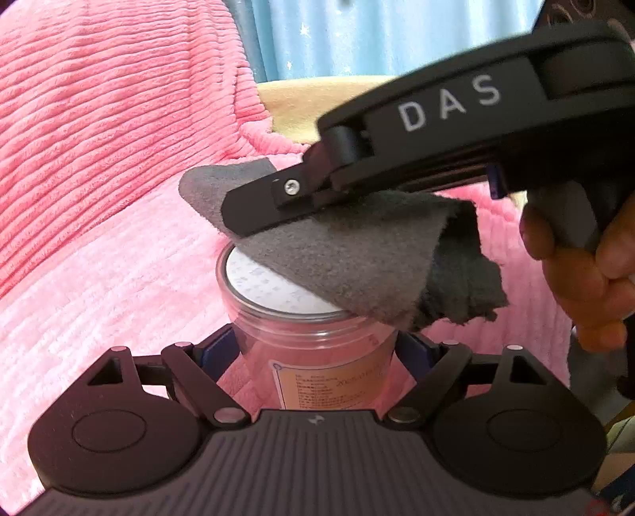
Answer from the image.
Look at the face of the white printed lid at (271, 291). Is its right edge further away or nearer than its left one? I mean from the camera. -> nearer
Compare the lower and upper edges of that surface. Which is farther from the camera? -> upper
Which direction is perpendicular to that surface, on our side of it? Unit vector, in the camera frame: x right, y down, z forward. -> (-0.08, -0.73, -0.68)
